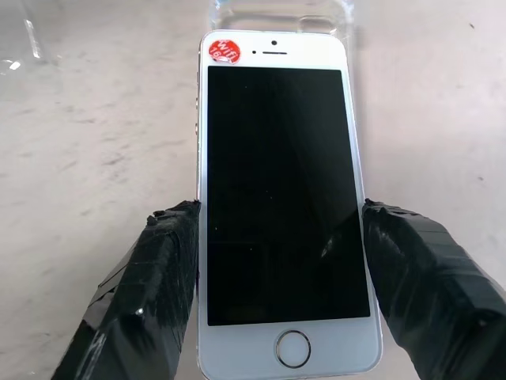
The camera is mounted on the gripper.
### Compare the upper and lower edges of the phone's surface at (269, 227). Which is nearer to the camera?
Lower.

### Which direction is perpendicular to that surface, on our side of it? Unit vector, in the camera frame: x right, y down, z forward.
(0.04, -0.29, -0.96)

